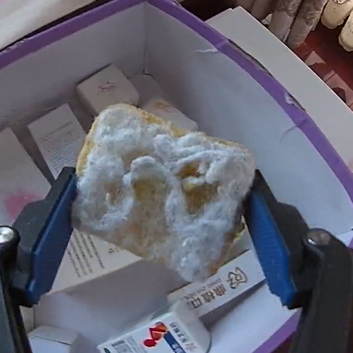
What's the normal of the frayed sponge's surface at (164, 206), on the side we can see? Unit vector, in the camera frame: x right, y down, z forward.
[-0.01, -0.15, -0.99]
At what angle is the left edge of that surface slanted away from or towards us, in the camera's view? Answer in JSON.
{"direction": "away", "degrees": 2}
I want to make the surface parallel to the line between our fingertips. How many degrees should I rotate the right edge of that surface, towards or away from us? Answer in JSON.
{"turn": "away", "degrees": 3}
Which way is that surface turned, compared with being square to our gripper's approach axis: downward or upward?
up
